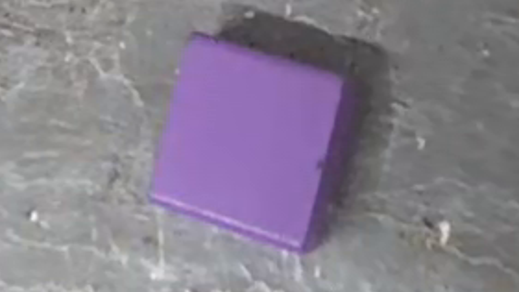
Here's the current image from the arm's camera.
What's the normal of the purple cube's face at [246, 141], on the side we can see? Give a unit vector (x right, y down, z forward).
(-0.24, -0.03, -0.97)

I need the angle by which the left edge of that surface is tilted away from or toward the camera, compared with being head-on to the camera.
away by 15°

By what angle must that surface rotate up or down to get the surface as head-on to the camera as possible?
turn it down by 2°

